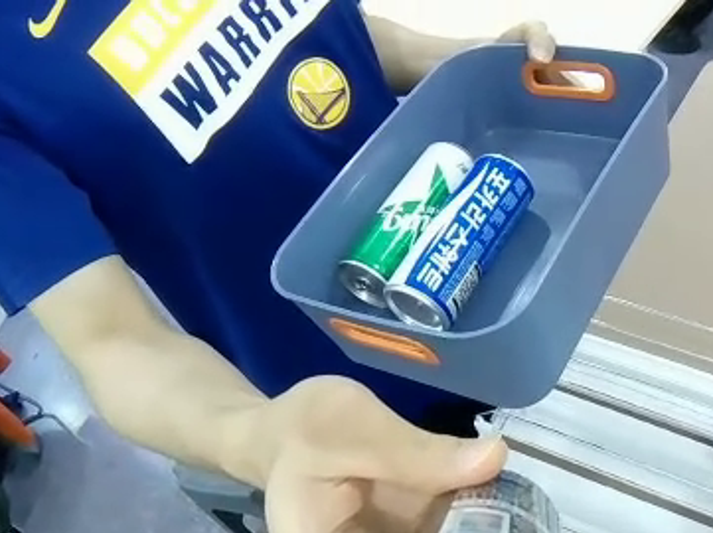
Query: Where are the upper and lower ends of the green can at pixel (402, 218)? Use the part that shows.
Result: (458, 145) and (349, 292)
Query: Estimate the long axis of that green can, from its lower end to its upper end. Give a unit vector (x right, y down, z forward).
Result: (0.54, -0.77, 0.35)
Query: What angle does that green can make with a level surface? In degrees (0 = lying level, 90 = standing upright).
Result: 1 degree.
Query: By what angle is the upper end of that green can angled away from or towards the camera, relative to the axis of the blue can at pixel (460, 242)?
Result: Towards the camera by 2 degrees.
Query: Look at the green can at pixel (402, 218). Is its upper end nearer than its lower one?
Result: Nope.
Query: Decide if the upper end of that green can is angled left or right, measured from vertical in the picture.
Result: Right.
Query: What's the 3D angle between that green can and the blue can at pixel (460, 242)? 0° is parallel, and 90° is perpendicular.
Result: 2 degrees.
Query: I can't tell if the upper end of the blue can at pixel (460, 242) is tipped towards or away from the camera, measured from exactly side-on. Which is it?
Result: Away from the camera.
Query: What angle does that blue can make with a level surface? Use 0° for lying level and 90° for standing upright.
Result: 0 degrees.
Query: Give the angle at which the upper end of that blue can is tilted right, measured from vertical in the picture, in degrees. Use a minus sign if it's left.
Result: 34
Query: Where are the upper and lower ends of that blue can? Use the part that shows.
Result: (516, 162) and (407, 323)
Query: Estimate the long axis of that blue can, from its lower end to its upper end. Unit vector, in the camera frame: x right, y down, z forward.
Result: (0.53, -0.76, 0.38)
